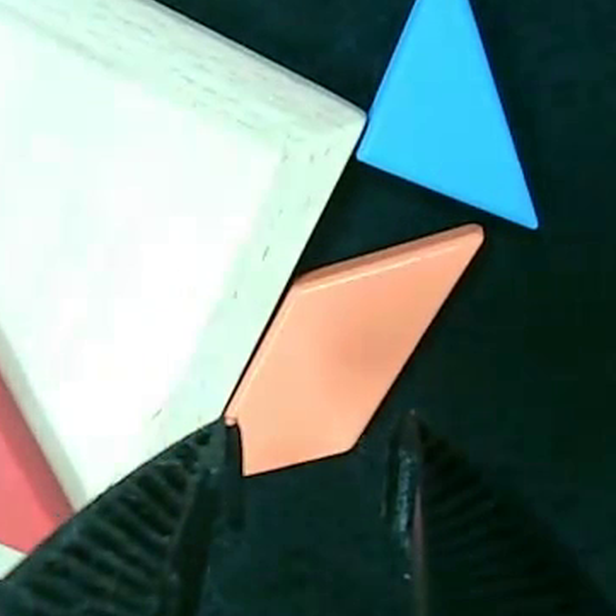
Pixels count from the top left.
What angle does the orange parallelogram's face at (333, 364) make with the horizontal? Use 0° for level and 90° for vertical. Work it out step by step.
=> Normal (right, down, forward): (0.00, 0.39, -0.92)
Up: (0.01, 0.35, -0.94)
Result: 3 degrees.
